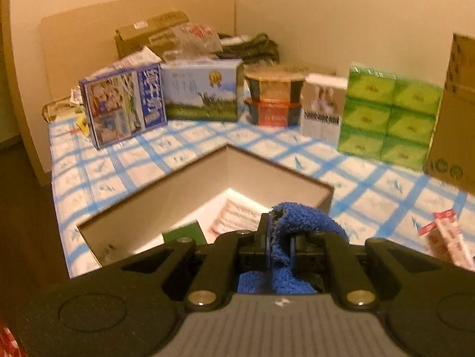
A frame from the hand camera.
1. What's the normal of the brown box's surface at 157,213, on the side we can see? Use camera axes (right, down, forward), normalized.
[0.75, 0.35, -0.57]
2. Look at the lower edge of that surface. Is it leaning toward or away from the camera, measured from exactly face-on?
Away
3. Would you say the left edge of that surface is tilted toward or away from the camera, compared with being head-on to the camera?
Toward
